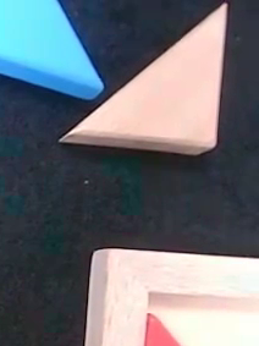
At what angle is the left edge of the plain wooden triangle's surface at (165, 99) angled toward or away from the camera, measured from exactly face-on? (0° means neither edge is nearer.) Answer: 29 degrees toward
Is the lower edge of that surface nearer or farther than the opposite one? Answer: nearer
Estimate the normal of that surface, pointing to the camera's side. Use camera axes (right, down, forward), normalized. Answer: x=0.43, y=-0.17, z=-0.89
